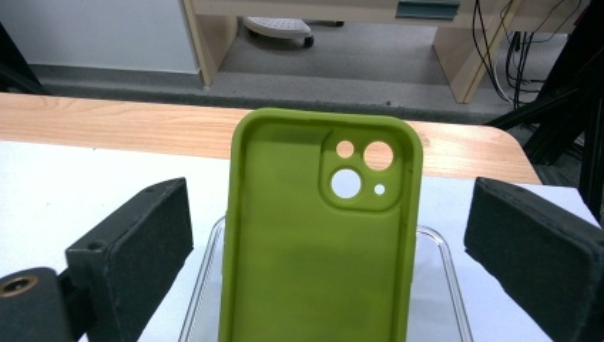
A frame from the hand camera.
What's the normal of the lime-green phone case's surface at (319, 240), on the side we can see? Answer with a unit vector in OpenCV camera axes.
[-0.01, -0.01, -1.00]

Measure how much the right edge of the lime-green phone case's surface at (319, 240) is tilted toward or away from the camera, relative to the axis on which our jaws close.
1° toward

